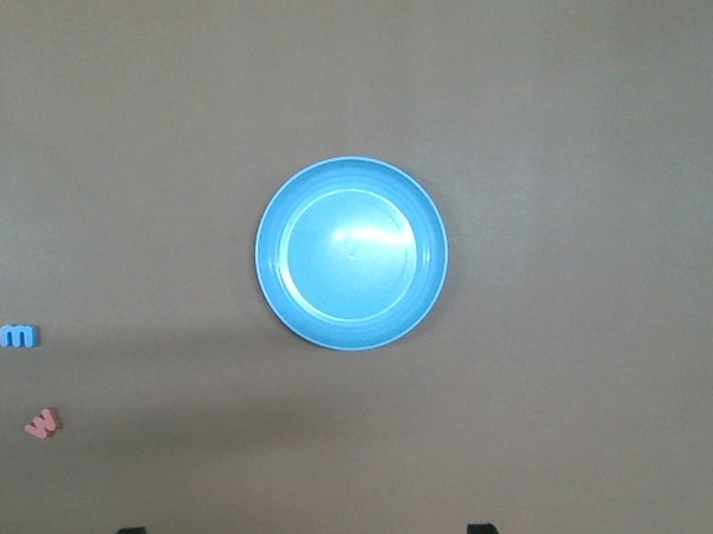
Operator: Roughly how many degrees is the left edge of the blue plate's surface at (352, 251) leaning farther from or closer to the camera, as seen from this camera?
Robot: 0°.
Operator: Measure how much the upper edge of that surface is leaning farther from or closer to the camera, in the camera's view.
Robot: Farther from the camera by 2°.
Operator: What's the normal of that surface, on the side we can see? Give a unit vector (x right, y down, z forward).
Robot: (0.00, -0.01, -1.00)
